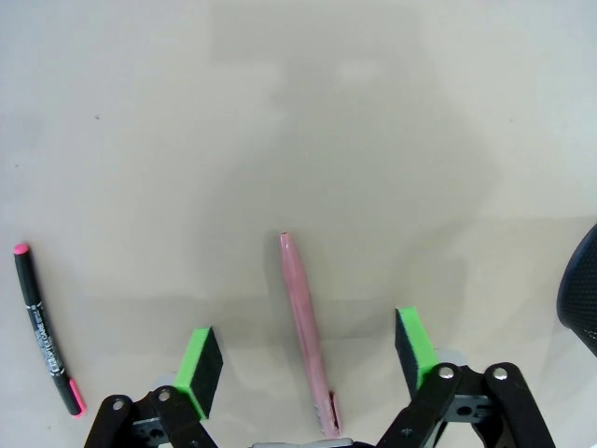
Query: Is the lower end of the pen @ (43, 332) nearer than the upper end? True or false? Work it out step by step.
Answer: Ends: lower (78, 417); upper (19, 244)
Axis, upper to lower (right, down, forward): x=-0.13, y=0.93, z=0.35
Result: False.
